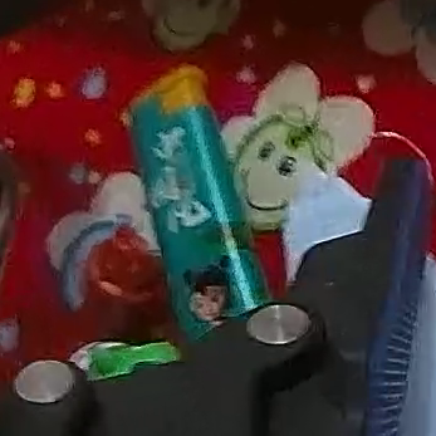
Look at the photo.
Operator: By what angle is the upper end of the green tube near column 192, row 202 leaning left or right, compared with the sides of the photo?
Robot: left by 14°
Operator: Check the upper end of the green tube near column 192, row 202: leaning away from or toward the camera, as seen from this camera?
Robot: away from the camera
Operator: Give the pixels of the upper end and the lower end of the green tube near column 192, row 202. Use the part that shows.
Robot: column 162, row 69 and column 228, row 333
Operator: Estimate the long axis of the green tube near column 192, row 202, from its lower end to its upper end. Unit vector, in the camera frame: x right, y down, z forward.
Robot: x=-0.21, y=-0.84, z=0.50
